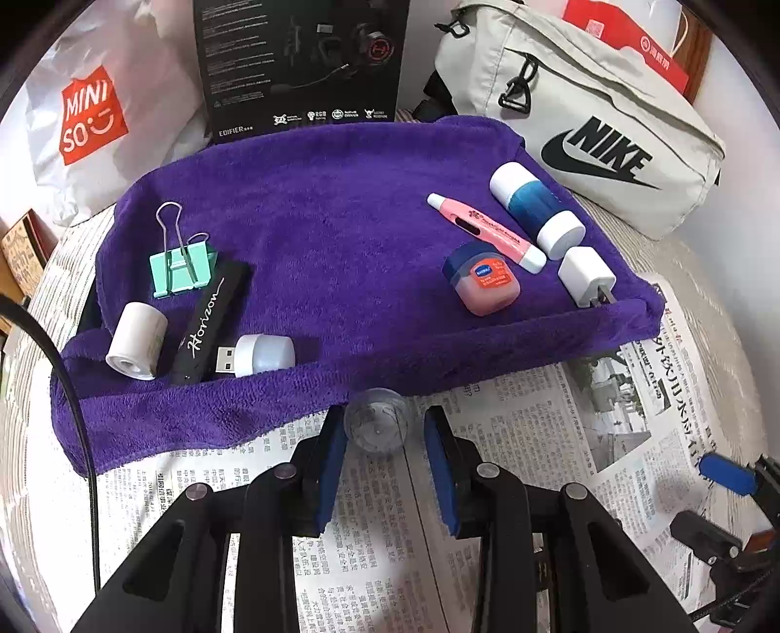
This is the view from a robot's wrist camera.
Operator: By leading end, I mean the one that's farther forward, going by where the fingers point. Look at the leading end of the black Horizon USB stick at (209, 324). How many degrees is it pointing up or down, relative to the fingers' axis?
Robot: 44° up
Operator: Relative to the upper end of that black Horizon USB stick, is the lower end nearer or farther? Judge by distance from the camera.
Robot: Nearer
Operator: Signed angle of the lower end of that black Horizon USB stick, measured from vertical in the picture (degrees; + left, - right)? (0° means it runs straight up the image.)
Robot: 22
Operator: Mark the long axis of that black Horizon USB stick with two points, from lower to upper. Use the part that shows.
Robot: (185, 391) and (238, 259)
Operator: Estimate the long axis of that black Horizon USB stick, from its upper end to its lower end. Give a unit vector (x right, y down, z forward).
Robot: x=-0.07, y=0.82, z=-0.57
